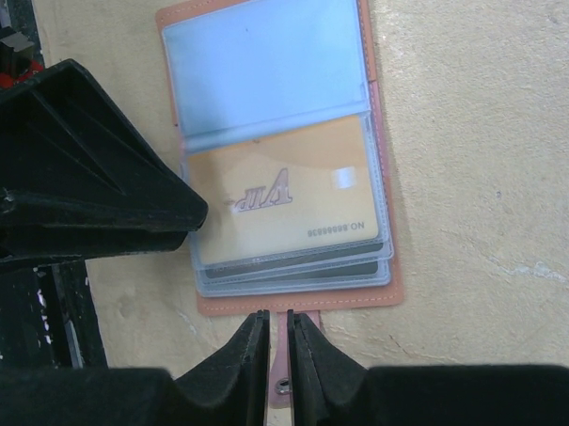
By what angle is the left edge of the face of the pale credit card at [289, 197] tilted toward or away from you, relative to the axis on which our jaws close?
Away by 18 deg
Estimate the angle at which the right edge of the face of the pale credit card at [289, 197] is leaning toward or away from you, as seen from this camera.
Toward by 17 deg
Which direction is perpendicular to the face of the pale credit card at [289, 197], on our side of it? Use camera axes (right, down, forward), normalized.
[-0.30, -0.03, -0.95]
